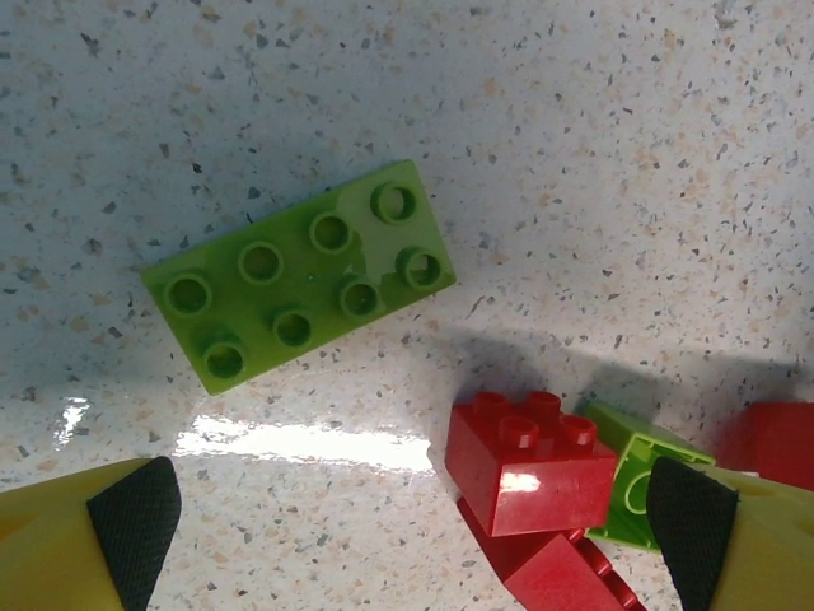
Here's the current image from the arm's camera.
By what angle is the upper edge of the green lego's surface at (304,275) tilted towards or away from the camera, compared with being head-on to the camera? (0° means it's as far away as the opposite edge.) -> 6 deg towards the camera.
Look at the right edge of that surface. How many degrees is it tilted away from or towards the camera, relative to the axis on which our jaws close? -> 15 deg away from the camera.
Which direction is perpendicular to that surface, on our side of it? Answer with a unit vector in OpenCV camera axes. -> (0.24, 0.16, -0.96)
